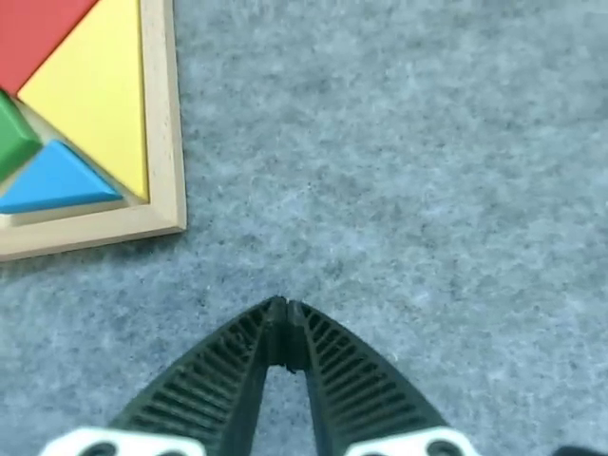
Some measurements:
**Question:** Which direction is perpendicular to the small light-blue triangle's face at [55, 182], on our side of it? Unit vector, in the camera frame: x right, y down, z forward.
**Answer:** x=-0.15, y=-0.17, z=-0.97

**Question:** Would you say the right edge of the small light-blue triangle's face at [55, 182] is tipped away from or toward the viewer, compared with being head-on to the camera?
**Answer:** toward

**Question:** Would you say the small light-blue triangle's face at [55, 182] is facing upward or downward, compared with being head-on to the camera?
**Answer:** up

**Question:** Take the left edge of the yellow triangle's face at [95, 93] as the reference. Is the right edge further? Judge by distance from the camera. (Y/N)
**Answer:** N

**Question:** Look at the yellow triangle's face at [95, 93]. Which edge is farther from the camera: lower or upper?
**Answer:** upper

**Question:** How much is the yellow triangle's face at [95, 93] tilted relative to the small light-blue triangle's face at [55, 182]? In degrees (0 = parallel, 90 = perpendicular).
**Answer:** 1°

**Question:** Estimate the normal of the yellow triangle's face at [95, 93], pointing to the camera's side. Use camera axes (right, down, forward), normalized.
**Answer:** x=-0.14, y=-0.19, z=-0.97

